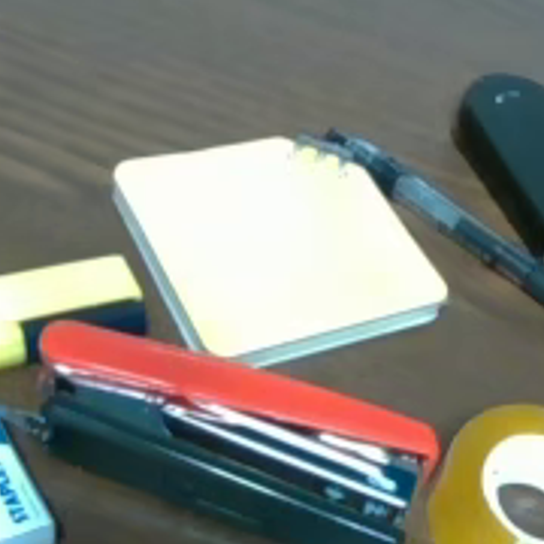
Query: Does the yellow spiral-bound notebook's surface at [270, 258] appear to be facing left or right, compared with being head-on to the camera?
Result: right
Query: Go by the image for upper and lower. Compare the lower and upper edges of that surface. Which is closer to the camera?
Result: the lower edge
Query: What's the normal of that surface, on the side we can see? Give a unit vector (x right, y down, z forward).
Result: x=0.16, y=-0.67, z=-0.73
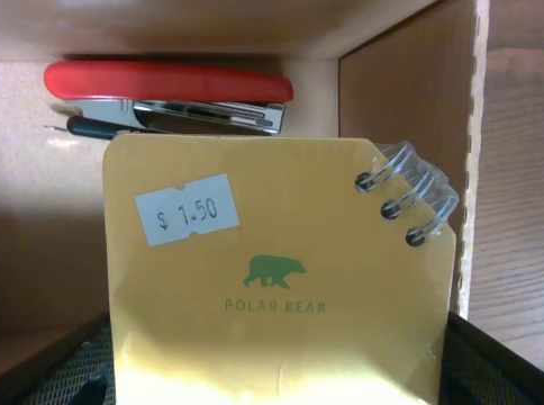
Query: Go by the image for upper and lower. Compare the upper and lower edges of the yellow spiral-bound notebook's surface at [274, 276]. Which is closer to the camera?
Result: the upper edge
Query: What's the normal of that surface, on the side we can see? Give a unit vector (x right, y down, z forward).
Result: x=0.01, y=0.10, z=-0.99
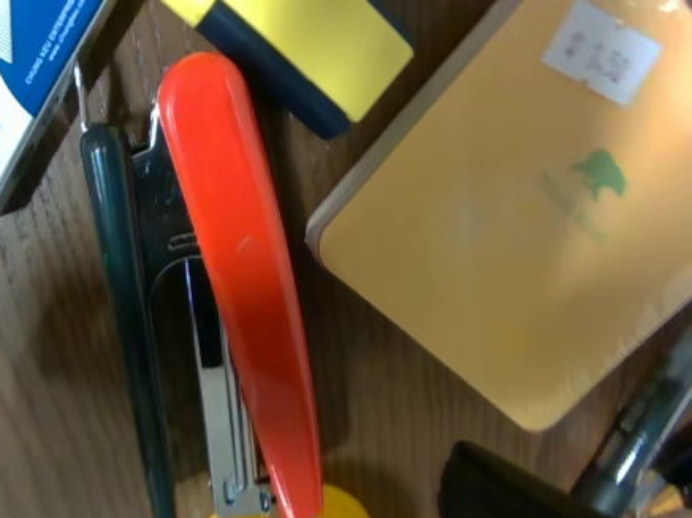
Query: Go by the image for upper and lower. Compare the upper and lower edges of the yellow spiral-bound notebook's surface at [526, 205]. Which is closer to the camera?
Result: the upper edge
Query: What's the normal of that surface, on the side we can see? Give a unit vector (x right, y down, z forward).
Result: x=0.34, y=0.29, z=-0.89
